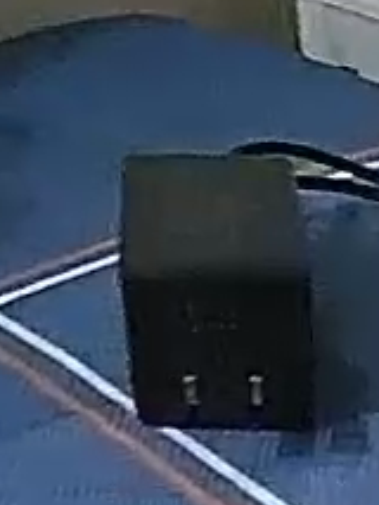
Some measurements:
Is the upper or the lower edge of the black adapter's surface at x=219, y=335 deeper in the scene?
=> lower
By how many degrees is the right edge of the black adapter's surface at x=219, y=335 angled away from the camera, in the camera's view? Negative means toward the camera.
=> 5
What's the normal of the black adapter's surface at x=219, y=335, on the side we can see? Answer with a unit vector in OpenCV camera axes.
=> x=0.08, y=0.37, z=-0.92
